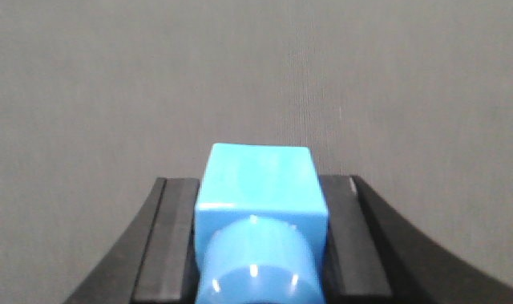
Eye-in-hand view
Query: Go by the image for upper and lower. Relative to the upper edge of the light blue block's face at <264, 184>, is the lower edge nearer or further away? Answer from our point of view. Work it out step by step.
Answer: Normal (right, down, forward): x=0.06, y=-0.87, z=-0.49
Result: Nearer.
